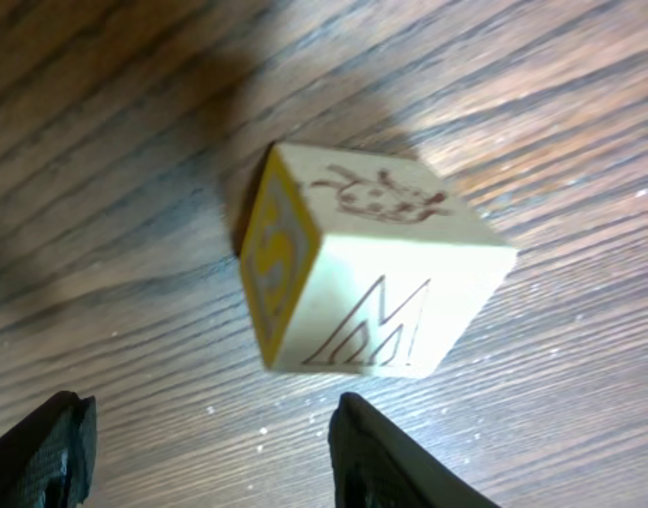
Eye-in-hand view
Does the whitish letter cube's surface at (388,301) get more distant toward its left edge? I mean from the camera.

nope

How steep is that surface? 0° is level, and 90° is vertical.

3°

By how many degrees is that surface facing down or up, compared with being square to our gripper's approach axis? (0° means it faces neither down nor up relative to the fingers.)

down by 10°

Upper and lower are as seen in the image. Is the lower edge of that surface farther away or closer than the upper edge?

farther away

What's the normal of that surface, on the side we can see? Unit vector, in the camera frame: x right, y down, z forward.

x=0.28, y=0.59, z=-0.76

